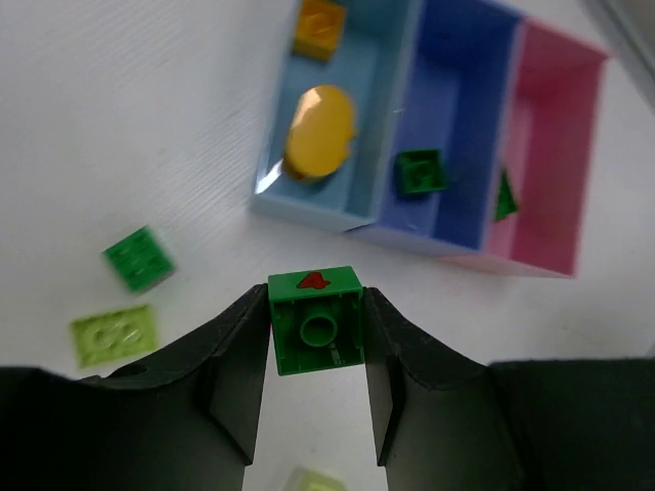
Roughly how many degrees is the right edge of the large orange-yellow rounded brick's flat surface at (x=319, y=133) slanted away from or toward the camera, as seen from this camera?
away by 14°

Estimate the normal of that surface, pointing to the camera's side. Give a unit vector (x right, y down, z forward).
(0.25, -0.05, -0.97)

